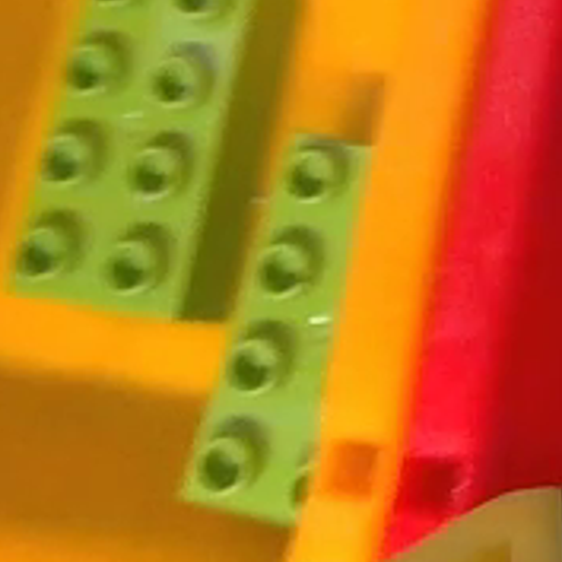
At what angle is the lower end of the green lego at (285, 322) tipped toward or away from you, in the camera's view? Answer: 3° away from me
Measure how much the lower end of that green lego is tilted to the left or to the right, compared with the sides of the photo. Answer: 14° to the left
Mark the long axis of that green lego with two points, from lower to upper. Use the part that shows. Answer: (237, 518) and (331, 139)
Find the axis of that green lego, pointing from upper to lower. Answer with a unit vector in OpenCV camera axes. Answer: x=-0.21, y=0.98, z=0.01
